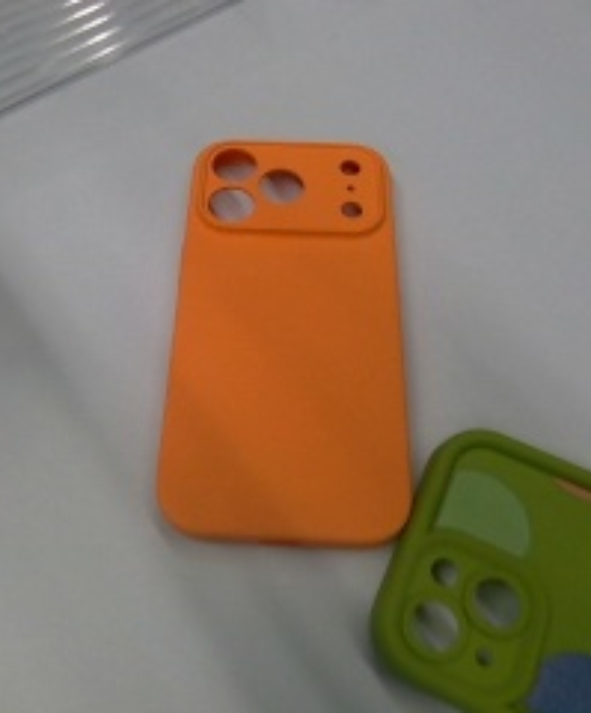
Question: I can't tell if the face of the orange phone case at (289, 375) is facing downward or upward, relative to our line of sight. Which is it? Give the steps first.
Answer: Normal (right, down, forward): x=0.04, y=-0.45, z=-0.89
Result: up

